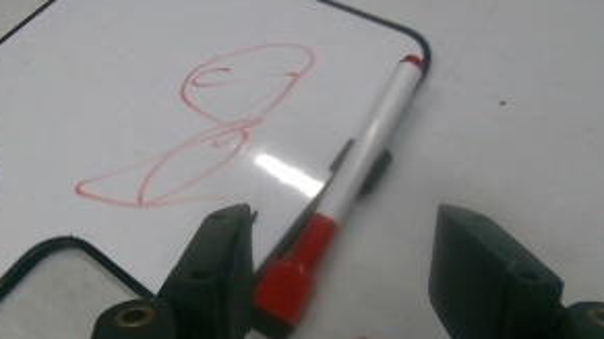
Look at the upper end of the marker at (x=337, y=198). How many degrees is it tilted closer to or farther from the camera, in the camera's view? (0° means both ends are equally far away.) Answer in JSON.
{"direction": "farther", "degrees": 28}
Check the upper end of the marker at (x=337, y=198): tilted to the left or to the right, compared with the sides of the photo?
right
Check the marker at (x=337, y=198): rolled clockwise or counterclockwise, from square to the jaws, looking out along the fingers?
CW
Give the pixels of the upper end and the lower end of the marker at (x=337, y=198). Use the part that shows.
(x=418, y=57) and (x=261, y=332)
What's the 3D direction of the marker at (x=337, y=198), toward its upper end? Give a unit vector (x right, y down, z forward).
[0.48, -0.77, 0.43]
